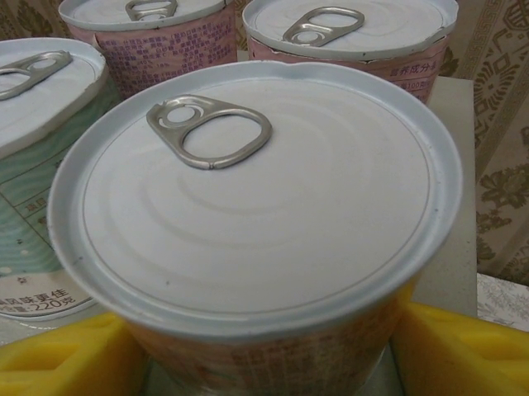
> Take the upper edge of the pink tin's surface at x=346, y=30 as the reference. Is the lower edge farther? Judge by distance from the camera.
No
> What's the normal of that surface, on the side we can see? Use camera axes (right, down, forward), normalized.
x=-0.10, y=-0.65, z=-0.75
